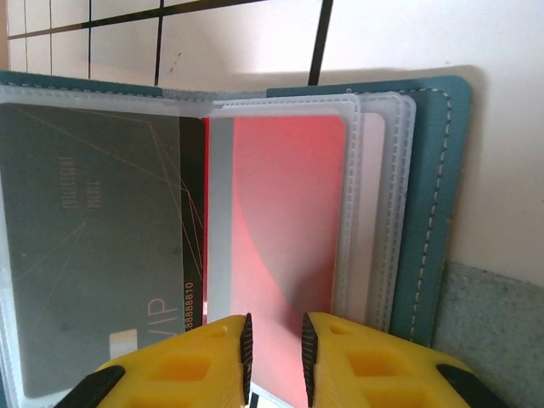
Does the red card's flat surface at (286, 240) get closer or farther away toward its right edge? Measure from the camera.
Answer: closer
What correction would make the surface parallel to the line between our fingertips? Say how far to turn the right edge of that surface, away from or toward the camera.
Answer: turn it away from the camera by 40 deg
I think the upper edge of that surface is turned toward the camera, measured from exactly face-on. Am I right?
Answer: yes
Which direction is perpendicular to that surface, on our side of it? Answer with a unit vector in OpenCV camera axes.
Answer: [-0.65, 0.09, -0.75]
